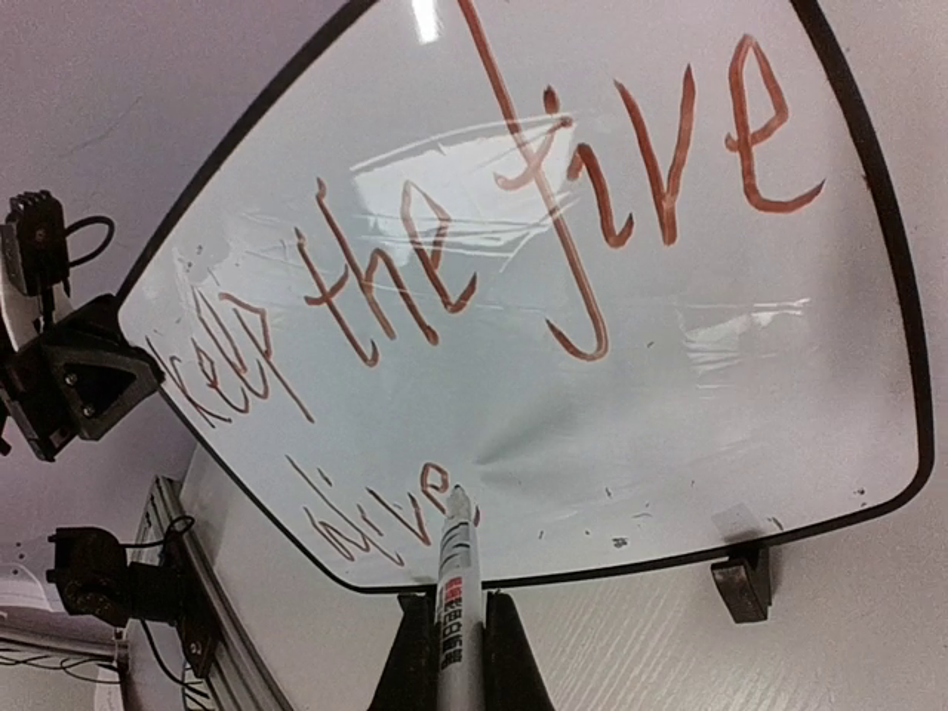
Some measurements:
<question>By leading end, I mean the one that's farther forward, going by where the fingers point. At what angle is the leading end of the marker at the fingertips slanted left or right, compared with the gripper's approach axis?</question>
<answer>left by 1°</answer>
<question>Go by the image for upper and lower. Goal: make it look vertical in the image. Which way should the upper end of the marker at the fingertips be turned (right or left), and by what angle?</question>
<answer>turn it right by 1°</answer>
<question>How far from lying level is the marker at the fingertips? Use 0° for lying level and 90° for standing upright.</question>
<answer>40°</answer>
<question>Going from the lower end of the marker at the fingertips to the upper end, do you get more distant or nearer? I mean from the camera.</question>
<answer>more distant</answer>
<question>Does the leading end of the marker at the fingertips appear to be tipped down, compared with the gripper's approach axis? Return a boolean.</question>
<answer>true</answer>
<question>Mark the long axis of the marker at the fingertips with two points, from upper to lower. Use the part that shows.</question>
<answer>(457, 486) and (460, 710)</answer>
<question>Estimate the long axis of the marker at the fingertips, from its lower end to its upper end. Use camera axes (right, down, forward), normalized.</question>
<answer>[-0.03, -0.06, 1.00]</answer>
